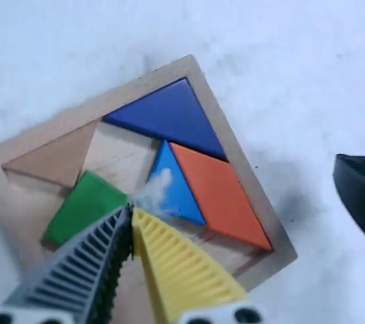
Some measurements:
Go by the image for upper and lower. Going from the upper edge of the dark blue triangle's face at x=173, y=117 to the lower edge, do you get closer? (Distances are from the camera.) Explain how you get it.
Normal (right, down, forward): x=0.23, y=-0.14, z=-0.96
Result: Yep.
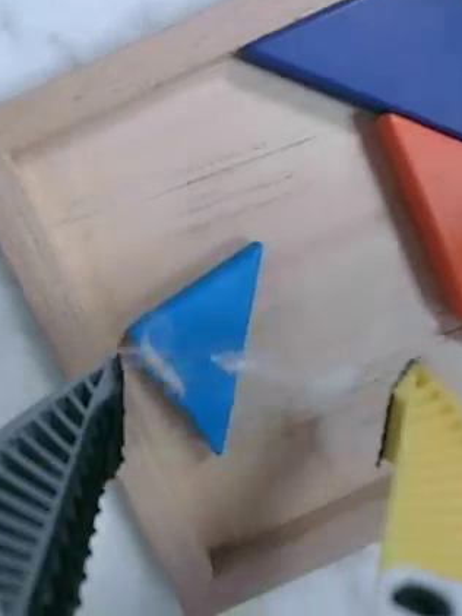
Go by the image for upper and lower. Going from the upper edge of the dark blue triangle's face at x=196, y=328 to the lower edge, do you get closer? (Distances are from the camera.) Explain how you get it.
Normal (right, down, forward): x=0.18, y=0.21, z=-0.96
Result: Nope.
